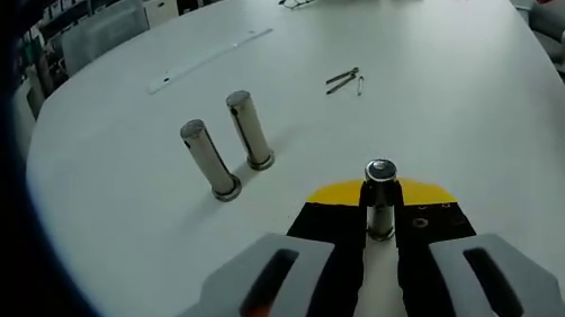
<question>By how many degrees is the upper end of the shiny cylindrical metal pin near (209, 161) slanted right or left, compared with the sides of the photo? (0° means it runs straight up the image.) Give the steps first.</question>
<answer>Ends: upper (188, 122); lower (233, 198)
Result: left by 31°</answer>
